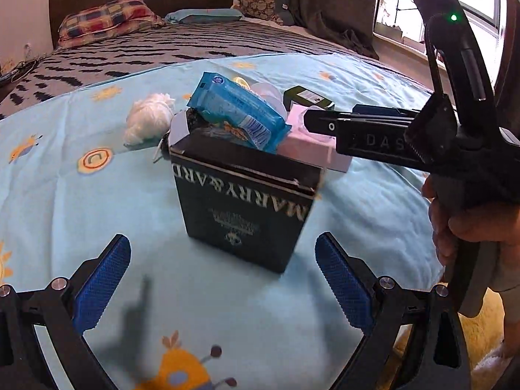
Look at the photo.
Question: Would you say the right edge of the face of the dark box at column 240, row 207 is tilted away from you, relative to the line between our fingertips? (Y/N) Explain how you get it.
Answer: Normal (right, down, forward): [-0.34, 0.64, -0.69]
Line between the fingertips: [0.99, 0.00, 0.17]
Result: N

